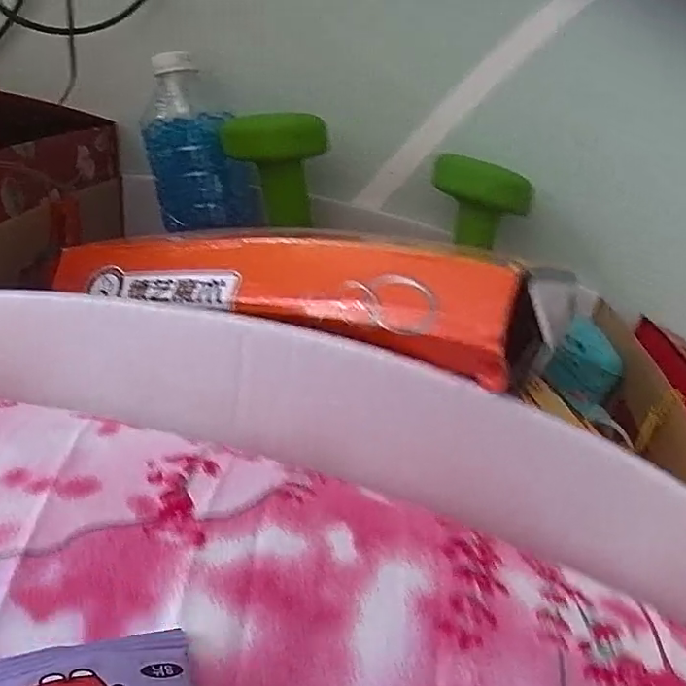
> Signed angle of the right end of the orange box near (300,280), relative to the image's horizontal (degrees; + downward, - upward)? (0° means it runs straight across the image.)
8
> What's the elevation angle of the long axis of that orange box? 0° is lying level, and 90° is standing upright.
12°
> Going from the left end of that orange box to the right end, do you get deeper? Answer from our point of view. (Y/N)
N
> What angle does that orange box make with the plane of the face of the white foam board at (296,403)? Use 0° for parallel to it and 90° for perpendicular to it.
24°
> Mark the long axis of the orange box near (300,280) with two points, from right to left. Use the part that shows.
(542,337) and (51,271)
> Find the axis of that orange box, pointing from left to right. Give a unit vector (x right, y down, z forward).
[0.87, 0.17, -0.46]
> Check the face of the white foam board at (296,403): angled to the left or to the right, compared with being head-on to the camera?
Left
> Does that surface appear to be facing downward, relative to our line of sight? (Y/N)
Y
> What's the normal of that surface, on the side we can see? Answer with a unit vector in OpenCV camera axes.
[-0.08, 0.14, -0.99]
